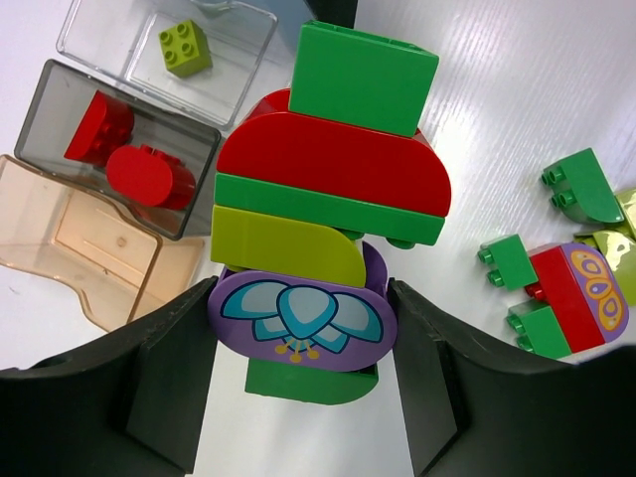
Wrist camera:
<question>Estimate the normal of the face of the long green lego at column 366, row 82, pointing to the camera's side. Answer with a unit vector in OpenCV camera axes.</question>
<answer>[-0.07, 0.39, -0.92]</answer>
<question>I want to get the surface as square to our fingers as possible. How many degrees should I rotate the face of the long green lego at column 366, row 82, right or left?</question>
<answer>turn it 5 degrees right</answer>
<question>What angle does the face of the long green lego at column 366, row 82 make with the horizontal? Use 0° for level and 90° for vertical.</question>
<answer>25 degrees</answer>
